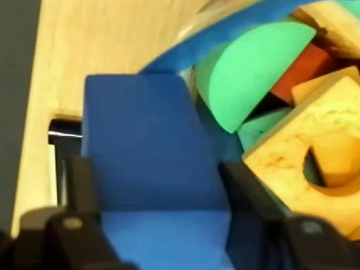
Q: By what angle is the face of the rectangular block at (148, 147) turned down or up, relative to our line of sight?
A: 55° up
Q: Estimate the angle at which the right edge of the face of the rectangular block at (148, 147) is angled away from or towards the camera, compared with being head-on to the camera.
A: 9° away
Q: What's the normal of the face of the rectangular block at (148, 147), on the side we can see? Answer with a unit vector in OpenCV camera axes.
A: [0.11, -0.83, -0.55]
